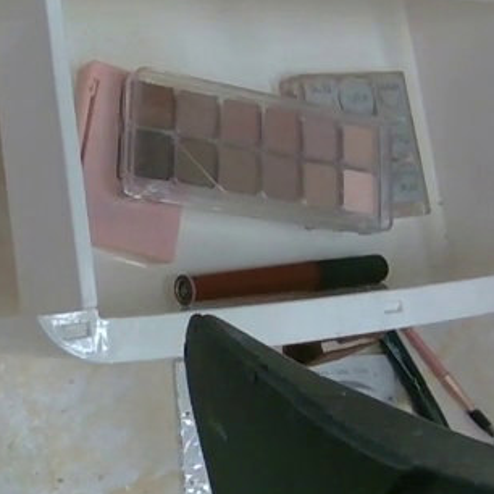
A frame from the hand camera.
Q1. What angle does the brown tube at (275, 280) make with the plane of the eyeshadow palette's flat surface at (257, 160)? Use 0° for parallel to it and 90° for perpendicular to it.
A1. 2°

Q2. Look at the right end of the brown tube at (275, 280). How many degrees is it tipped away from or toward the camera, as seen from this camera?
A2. 39° away

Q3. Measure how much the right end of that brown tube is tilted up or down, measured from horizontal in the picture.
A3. 6° up

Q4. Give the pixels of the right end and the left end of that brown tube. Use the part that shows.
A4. (387, 268) and (174, 290)

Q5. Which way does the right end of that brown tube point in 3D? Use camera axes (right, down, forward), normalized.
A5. [0.80, -0.07, 0.59]

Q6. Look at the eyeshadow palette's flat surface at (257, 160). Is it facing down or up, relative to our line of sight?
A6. Up

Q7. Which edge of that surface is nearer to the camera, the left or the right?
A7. Left

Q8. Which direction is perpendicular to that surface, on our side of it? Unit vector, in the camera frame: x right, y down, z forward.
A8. [0.61, -0.12, -0.78]

